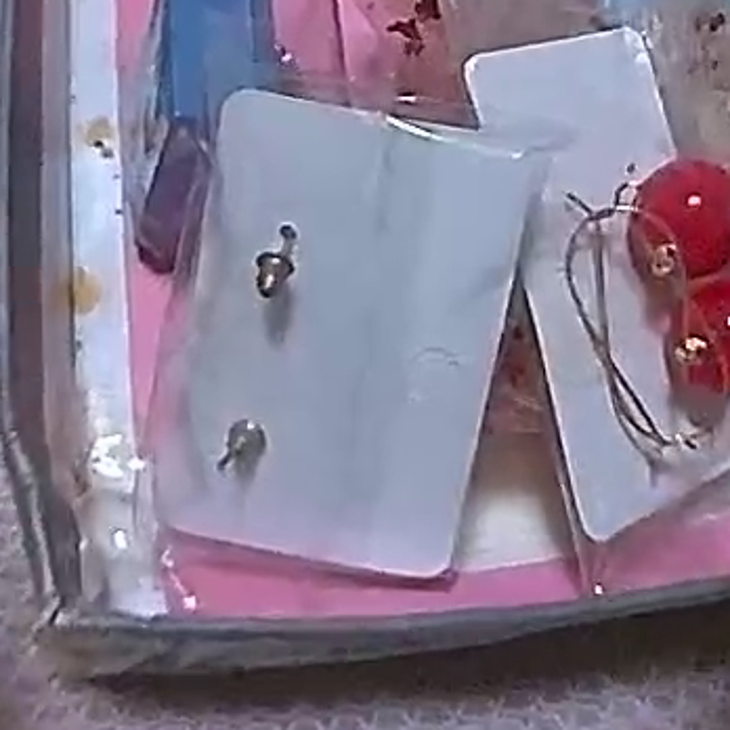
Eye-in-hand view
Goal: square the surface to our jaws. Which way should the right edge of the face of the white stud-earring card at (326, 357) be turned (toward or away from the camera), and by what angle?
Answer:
Turn it away from the camera by 6 degrees
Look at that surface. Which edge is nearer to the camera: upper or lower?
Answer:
Upper
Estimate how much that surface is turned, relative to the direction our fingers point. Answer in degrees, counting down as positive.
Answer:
-17
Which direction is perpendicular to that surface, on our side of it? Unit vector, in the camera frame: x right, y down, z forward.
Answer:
x=-0.07, y=0.35, z=-0.93
